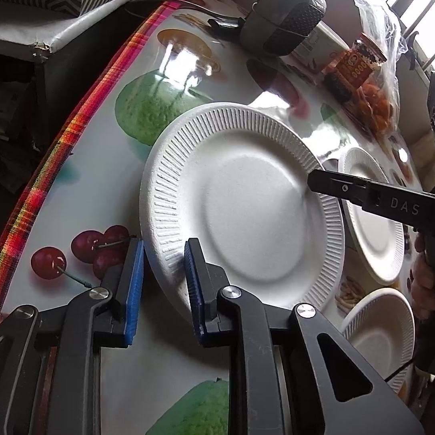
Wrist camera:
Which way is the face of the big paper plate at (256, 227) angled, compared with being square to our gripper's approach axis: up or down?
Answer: up
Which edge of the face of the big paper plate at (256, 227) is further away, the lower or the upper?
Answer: the upper edge
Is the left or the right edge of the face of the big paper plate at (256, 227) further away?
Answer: the right edge
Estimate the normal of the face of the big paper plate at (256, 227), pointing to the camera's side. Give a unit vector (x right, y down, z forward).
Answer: x=0.47, y=-0.27, z=-0.84
